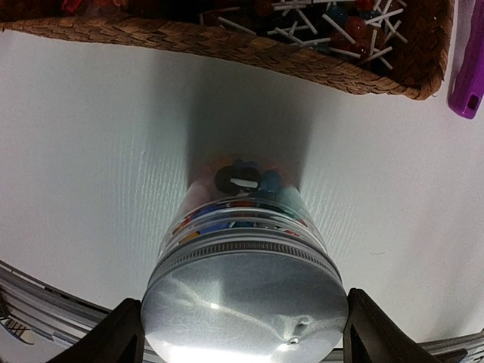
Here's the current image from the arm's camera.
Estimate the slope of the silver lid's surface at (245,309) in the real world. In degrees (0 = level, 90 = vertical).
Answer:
7°.
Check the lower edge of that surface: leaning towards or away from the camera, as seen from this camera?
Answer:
Away.
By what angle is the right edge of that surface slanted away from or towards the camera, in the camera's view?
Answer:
1° towards.
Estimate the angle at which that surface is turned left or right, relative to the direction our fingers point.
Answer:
3° left.
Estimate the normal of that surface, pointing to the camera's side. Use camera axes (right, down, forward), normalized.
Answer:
[-0.02, 0.22, -0.98]
